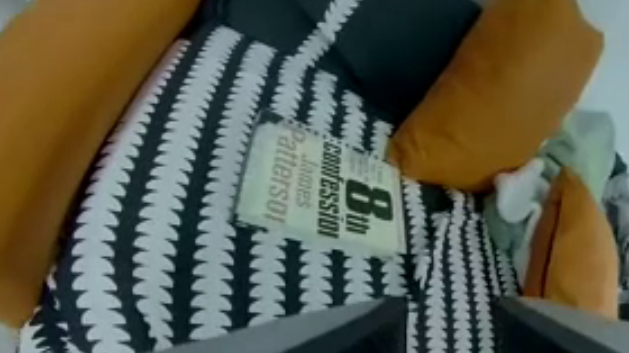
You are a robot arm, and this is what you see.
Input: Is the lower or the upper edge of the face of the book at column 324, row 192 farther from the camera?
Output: upper
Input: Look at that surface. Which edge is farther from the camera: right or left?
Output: right
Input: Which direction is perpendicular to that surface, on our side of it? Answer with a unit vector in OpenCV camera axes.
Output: (0.46, -0.47, -0.75)
